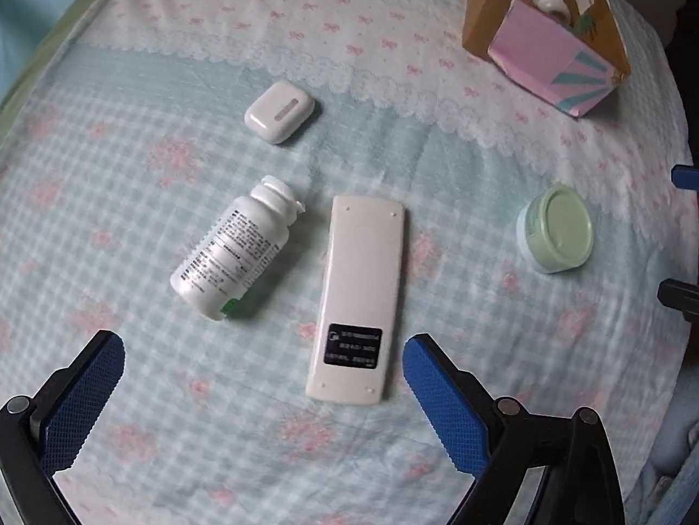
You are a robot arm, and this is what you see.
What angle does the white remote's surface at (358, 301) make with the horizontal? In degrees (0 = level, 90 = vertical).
2 degrees
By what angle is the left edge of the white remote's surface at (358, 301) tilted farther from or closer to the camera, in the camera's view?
Closer to the camera by 8 degrees
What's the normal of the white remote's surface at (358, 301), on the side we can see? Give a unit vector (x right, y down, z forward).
(0.11, -0.15, -0.98)
